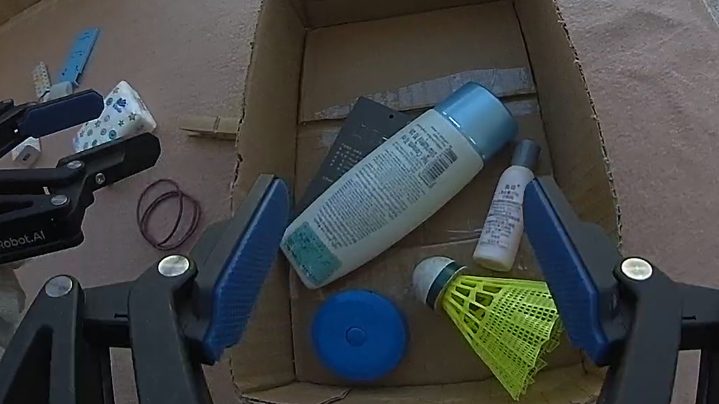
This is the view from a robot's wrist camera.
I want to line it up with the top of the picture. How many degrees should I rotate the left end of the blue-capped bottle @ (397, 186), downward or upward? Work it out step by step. Ends: left (292, 269); right (499, 98)
Result: turn it 40 deg up
